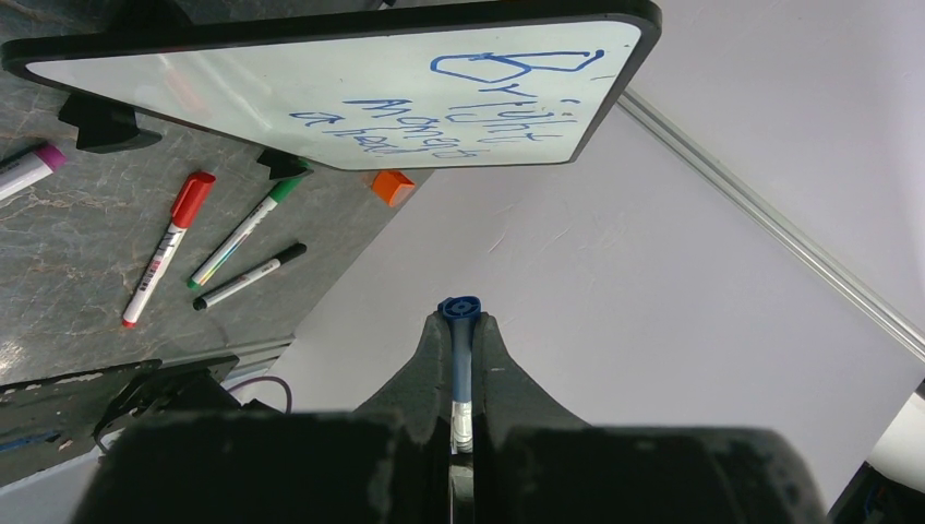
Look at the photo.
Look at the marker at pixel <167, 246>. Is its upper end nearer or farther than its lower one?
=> Nearer.
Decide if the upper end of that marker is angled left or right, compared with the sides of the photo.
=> Right.
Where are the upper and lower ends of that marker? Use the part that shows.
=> <205, 172> and <126, 326>
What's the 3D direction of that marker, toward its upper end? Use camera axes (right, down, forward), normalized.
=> [0.60, -0.72, -0.36]
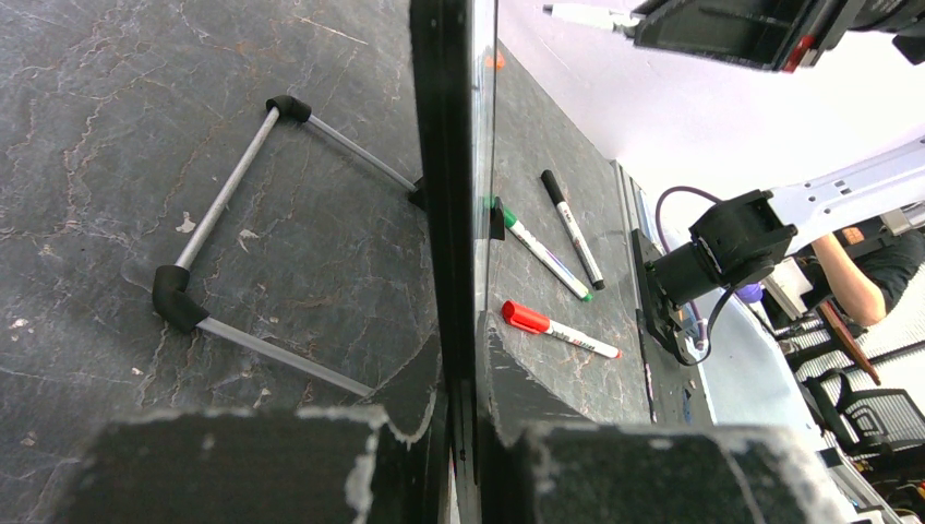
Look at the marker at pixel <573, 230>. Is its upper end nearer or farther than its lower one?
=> Farther.
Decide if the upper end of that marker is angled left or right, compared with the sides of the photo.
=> Left.
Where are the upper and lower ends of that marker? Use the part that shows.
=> <544, 170> and <601, 289>
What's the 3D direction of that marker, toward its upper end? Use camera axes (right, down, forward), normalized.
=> [-0.31, -0.86, 0.41]
